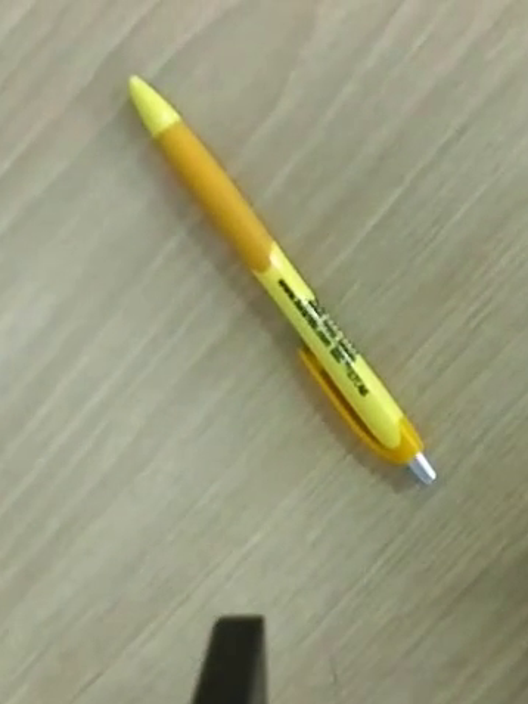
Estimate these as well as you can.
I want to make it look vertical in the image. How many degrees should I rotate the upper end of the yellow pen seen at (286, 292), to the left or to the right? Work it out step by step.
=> Ends: upper (132, 77); lower (425, 487)
Result: Turn it 35° to the right
